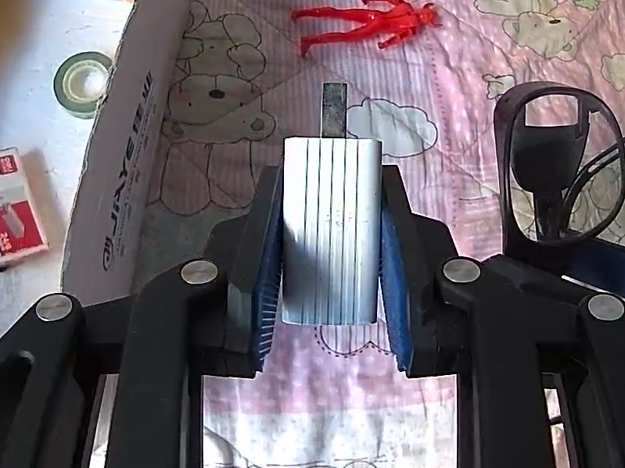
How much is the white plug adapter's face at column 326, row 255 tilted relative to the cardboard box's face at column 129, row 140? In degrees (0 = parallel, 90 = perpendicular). 82 degrees
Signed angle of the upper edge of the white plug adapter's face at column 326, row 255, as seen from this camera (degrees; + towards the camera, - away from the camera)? 16
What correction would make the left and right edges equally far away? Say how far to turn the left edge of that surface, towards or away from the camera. Turn it 1 degree towards the camera
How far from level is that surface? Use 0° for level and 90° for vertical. 27 degrees
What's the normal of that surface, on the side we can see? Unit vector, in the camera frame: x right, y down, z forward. (-0.05, 0.24, -0.97)
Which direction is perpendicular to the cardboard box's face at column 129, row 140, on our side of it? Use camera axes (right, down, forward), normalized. (0.99, 0.09, 0.12)
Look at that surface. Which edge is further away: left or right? Right
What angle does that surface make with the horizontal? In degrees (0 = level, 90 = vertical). 89 degrees
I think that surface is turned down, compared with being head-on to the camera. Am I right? Yes
